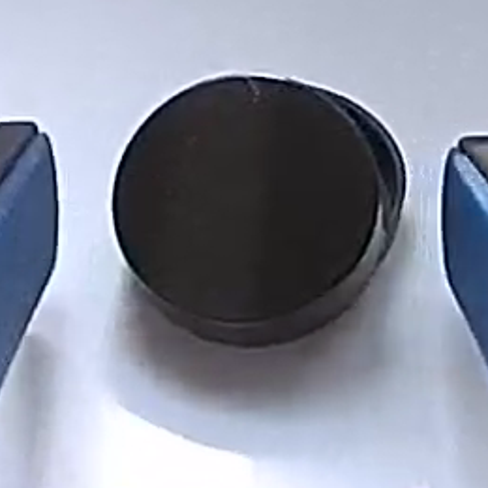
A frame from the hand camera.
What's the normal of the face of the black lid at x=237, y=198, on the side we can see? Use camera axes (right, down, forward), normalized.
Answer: x=-0.11, y=0.11, z=-0.99
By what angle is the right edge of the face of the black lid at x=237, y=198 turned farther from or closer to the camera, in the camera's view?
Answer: Closer to the camera by 7°.
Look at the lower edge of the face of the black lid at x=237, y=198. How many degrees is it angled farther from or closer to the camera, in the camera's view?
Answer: Farther from the camera by 5°.
